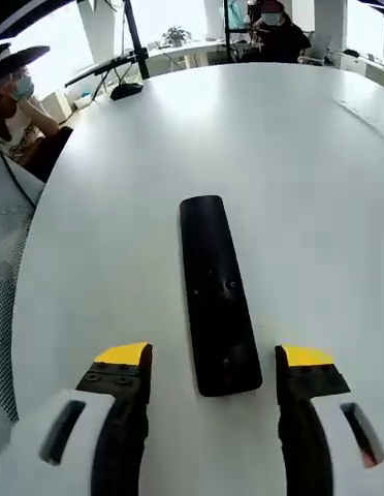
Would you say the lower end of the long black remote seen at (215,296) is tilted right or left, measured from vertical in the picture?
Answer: right
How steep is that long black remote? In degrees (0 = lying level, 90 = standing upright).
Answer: 1°
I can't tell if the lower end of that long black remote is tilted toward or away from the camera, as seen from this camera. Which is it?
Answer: toward the camera
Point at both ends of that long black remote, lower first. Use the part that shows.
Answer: (232,394) and (199,196)
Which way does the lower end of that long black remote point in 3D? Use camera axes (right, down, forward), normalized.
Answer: x=0.10, y=0.84, z=-0.54
